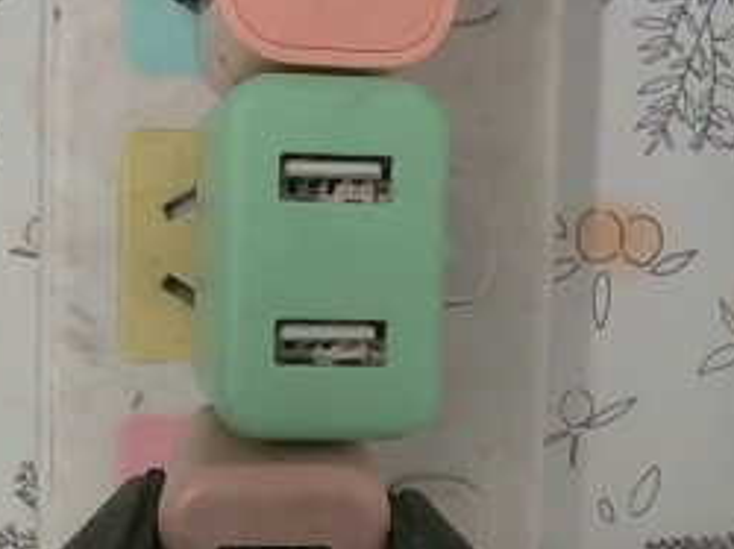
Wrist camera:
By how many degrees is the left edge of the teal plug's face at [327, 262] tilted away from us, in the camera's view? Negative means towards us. -7
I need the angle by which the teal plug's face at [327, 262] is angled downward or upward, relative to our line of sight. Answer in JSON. {"direction": "up", "degrees": 2}
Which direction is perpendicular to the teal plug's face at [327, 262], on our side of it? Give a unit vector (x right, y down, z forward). x=0.16, y=-0.02, z=-0.99
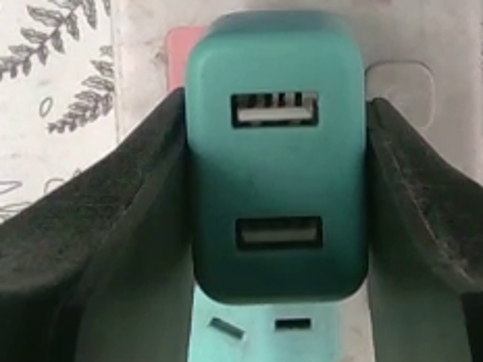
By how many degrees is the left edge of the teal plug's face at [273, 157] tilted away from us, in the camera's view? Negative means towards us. 2
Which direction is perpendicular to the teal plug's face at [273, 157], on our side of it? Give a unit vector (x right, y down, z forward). x=-0.08, y=0.21, z=-0.98
